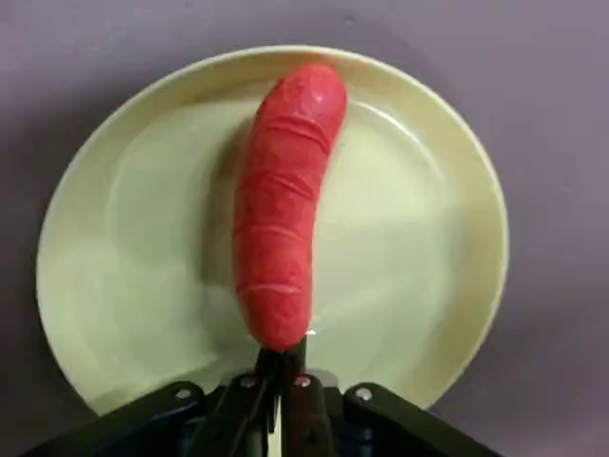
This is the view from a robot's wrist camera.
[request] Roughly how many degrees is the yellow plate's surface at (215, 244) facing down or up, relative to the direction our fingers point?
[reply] down by 12°
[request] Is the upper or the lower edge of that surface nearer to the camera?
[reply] upper
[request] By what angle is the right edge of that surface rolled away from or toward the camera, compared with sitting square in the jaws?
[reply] away by 11°
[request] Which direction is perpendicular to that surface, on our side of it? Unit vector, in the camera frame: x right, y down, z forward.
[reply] x=0.18, y=0.31, z=-0.94
